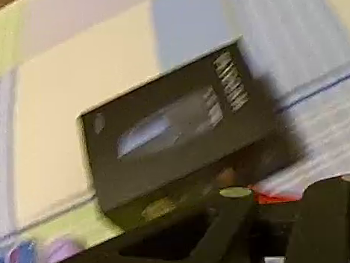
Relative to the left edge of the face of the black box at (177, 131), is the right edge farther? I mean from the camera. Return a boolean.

false

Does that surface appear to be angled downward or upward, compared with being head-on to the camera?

up

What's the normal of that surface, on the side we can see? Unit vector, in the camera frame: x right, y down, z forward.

x=-0.37, y=-0.49, z=-0.79

